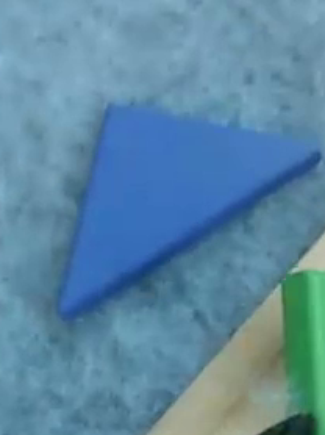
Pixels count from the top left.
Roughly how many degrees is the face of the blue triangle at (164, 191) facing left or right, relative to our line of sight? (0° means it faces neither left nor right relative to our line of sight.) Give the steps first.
Normal (right, down, forward): [-0.16, -0.27, -0.95]
Result: Left by 10 deg
